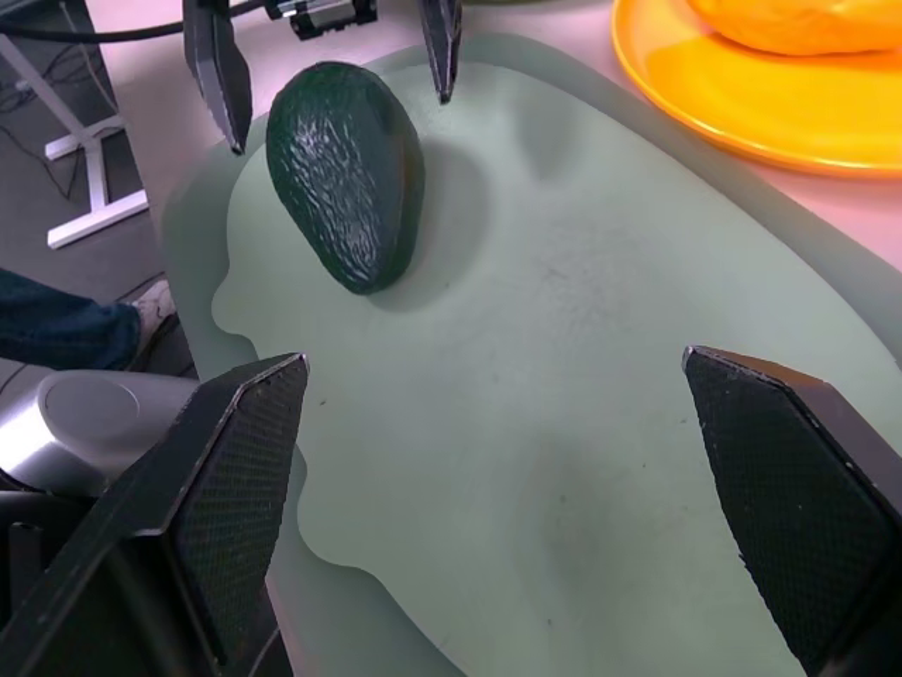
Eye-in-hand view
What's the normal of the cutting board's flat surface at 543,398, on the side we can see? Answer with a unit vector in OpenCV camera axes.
(-0.17, -0.52, -0.84)
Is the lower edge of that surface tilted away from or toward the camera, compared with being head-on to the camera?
toward
